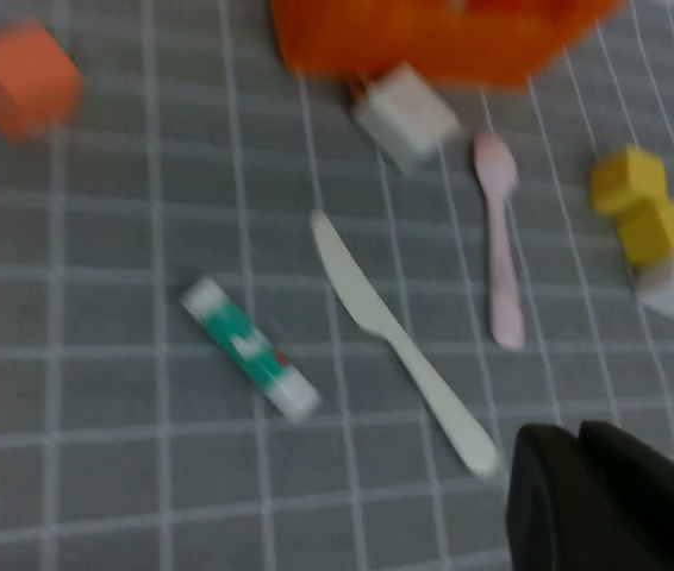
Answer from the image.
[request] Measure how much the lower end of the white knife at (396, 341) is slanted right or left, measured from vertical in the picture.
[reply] right by 37°
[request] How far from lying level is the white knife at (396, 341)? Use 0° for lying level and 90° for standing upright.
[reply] 1°
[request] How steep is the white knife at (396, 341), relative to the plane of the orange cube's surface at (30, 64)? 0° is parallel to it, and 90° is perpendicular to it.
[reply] 2°
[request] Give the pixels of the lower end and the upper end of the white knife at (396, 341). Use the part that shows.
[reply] (496, 472) and (304, 219)
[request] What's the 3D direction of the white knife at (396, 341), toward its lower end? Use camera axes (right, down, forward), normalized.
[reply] (0.60, 0.80, -0.05)
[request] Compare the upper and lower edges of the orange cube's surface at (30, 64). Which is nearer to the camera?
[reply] lower
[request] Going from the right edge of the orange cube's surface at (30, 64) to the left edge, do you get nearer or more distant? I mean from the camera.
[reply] nearer
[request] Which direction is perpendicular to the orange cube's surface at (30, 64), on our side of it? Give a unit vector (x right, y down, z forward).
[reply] (0.45, -0.43, -0.79)
